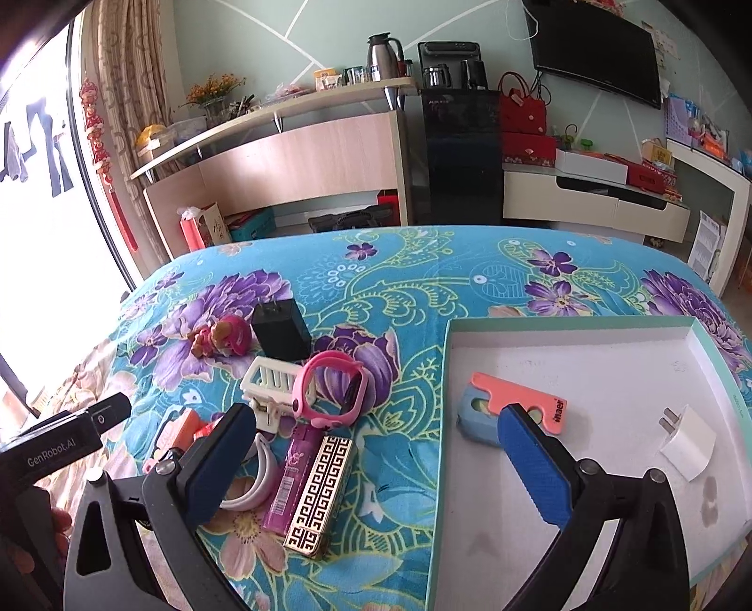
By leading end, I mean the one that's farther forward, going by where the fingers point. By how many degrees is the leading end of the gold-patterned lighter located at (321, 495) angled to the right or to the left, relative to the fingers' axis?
to the right by 15 deg

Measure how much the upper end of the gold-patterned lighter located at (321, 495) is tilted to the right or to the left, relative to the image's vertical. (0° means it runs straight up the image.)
to the right by 19 deg

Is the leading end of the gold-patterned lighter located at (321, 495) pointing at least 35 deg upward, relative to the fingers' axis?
no

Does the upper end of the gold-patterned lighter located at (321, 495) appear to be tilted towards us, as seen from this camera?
no

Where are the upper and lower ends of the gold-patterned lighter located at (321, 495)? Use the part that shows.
(342, 435) and (301, 555)

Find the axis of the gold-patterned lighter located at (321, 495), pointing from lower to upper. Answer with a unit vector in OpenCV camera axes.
x=0.22, y=-0.59, z=0.77

